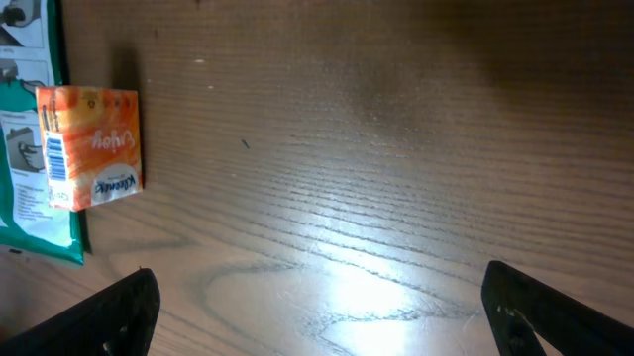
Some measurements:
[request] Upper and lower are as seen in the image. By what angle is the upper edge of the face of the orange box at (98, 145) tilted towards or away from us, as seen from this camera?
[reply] 6° towards.
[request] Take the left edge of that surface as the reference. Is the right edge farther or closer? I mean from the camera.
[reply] Farther.
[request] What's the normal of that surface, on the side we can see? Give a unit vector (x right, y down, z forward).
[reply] (0.92, 0.14, -0.35)
